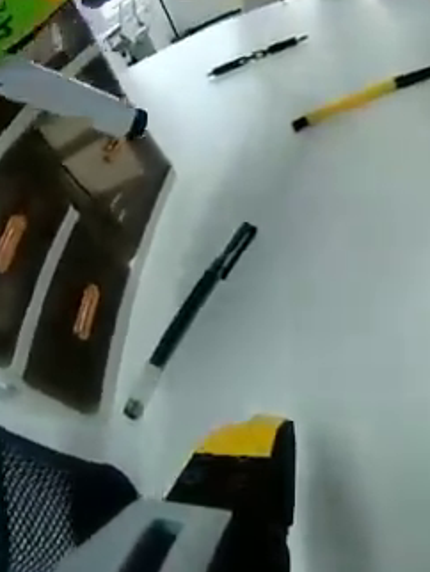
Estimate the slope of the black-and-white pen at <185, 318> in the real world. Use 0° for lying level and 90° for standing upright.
1 degree.
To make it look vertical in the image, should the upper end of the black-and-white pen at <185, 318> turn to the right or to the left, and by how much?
Turn it to the left by 33 degrees.
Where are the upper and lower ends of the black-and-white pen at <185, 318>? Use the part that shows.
<251, 224> and <127, 416>
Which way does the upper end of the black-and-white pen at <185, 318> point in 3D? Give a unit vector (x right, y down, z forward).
(0.59, -0.80, 0.11)
